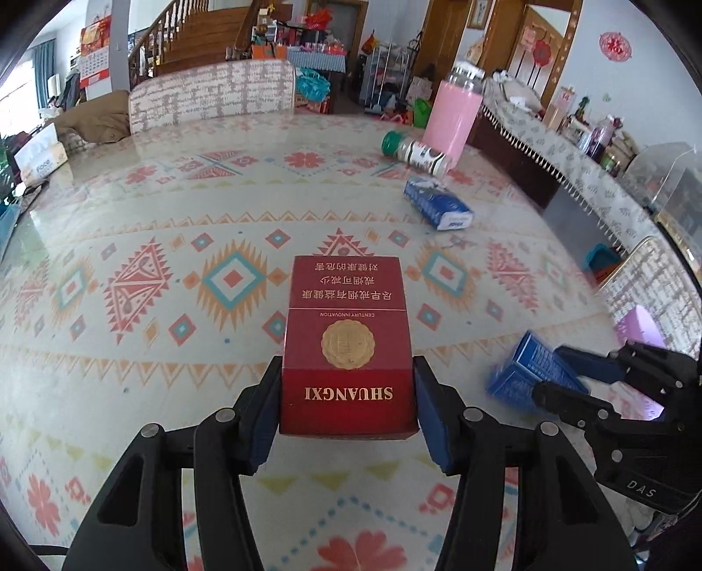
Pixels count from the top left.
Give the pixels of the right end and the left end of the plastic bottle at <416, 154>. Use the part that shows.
<448, 170> and <383, 139>

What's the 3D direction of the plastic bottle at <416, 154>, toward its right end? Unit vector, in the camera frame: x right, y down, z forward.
[0.82, 0.53, -0.21]

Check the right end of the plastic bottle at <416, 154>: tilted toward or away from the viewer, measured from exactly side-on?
toward

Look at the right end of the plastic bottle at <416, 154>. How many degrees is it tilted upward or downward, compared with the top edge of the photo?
25 degrees down

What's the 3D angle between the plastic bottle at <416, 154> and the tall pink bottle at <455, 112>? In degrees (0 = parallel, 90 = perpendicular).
88 degrees

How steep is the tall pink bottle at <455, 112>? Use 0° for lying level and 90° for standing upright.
87 degrees

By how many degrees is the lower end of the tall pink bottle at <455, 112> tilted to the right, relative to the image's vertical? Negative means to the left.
-19

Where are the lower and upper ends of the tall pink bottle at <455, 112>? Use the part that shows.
<437, 162> and <471, 63>

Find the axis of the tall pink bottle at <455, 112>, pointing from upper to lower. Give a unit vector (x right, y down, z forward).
[-0.18, 0.66, 0.73]

